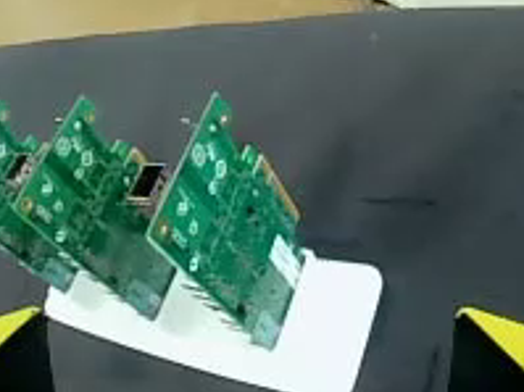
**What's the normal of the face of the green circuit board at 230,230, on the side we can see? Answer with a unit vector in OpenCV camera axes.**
x=0.85, y=0.16, z=-0.50

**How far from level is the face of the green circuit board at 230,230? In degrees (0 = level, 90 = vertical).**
88 degrees

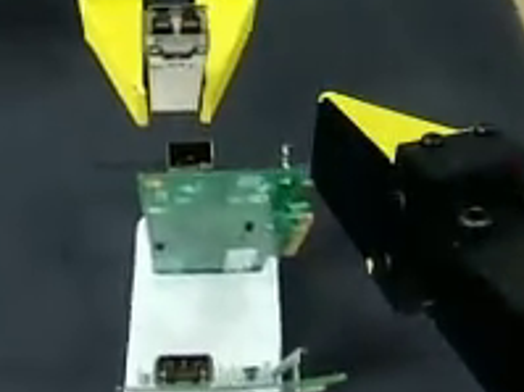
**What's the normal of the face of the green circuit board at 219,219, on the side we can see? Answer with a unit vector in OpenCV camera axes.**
x=0.10, y=0.91, z=-0.40

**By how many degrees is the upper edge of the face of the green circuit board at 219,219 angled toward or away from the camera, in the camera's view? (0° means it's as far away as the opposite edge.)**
toward the camera by 69 degrees

